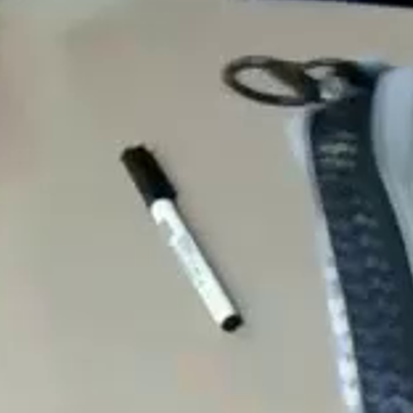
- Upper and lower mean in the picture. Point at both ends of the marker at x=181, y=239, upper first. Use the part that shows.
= x=131, y=146 and x=230, y=331
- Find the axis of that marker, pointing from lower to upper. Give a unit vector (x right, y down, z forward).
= (-0.37, -0.63, 0.69)
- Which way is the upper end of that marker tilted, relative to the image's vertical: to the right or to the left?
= To the left
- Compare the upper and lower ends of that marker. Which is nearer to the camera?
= The lower end
